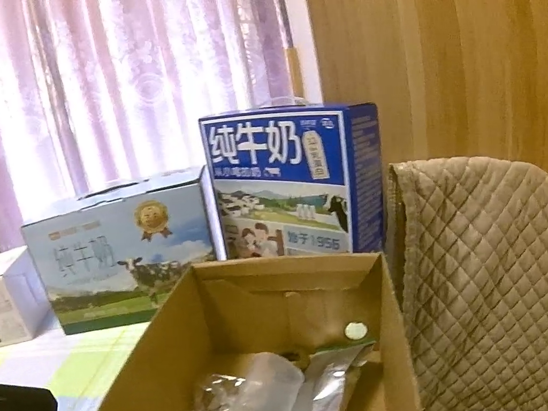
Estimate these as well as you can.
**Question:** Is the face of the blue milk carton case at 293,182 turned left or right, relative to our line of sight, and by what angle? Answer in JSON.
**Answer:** {"direction": "left", "degrees": 33}

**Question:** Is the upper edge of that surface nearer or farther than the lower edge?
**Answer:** nearer

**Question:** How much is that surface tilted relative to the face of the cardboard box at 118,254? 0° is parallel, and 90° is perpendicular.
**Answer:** 39°

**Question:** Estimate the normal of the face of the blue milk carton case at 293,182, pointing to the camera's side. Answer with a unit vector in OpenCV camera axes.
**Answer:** x=-0.57, y=0.29, z=-0.77

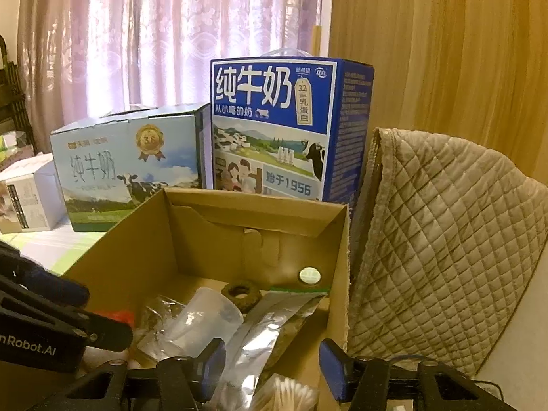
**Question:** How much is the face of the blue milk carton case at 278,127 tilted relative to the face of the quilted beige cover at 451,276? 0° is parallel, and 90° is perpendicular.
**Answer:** 36°

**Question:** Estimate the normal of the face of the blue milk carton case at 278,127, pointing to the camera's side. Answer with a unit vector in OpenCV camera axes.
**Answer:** x=-0.65, y=0.30, z=-0.70

